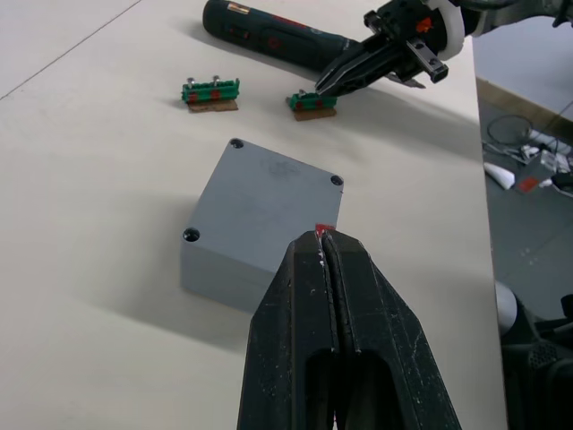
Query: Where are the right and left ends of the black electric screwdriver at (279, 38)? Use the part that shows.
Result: (352, 59) and (202, 17)
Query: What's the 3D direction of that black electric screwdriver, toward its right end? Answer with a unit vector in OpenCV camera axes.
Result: (0.97, 0.22, 0.11)
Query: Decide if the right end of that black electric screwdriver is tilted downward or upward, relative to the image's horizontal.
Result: Downward
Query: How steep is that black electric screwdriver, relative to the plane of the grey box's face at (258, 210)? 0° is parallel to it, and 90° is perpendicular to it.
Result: 1 deg
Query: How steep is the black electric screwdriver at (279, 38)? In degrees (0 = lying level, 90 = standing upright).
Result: 3 deg
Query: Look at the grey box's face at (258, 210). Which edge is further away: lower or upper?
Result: The upper edge
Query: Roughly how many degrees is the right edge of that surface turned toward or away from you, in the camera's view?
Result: 13 deg away from me
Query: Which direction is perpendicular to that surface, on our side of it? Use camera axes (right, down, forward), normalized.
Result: (0.24, -0.57, -0.78)
